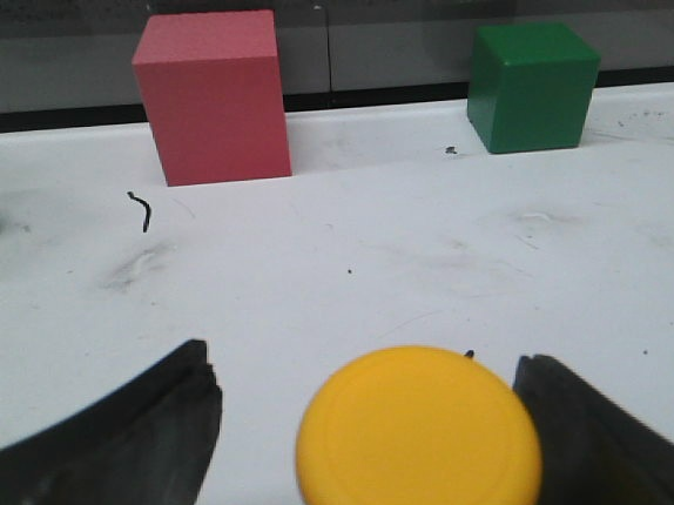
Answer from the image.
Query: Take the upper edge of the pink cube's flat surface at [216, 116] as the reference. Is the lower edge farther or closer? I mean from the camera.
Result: farther
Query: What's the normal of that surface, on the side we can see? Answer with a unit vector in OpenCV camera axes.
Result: [0.09, 0.64, -0.76]
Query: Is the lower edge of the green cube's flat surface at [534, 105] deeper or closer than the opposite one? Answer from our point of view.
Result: deeper
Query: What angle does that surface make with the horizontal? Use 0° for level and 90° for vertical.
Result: 89°
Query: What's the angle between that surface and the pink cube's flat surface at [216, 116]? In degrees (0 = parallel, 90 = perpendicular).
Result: 4°
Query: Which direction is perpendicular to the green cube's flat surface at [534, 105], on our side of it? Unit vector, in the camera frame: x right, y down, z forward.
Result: [0.03, 0.65, -0.76]
